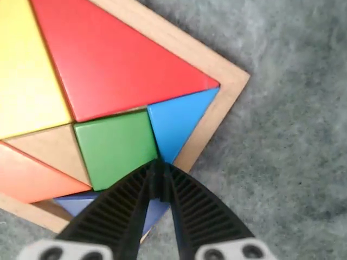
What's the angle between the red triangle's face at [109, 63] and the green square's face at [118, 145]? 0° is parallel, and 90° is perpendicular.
1°
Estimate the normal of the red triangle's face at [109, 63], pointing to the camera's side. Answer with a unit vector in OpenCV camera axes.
(0.03, 0.27, -0.96)
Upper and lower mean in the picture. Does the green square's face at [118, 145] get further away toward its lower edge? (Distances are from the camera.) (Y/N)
Y
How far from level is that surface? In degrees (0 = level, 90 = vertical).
1°
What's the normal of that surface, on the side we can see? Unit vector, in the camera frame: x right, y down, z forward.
(0.04, 0.29, -0.96)
